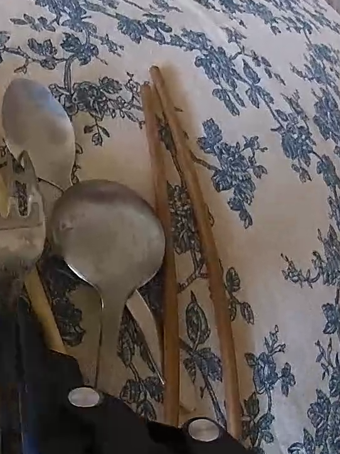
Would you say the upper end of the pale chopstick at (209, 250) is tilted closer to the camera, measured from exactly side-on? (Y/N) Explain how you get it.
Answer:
Ends: upper (151, 67); lower (235, 439)
Axis, lower to upper (right, down, forward): x=-0.21, y=-0.92, z=0.32
Result: N
